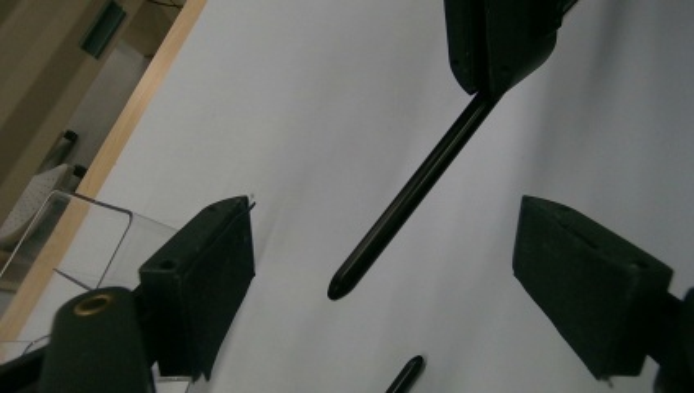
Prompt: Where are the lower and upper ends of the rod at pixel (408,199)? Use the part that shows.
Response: (331,298) and (491,94)

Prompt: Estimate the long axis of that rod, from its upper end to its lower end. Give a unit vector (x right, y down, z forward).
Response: (-0.63, 0.76, -0.17)

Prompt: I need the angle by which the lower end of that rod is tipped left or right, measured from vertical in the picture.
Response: left by 38 degrees

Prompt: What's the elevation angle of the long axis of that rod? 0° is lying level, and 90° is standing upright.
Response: 6 degrees

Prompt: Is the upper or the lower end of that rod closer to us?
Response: lower

